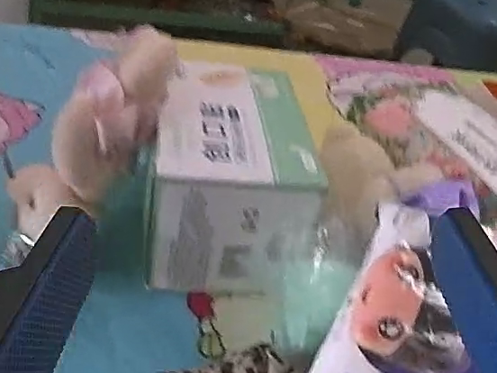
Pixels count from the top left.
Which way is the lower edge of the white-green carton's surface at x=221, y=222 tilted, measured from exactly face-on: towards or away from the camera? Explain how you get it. Normal (right, down, forward): x=0.11, y=0.63, z=-0.77
Result: away from the camera
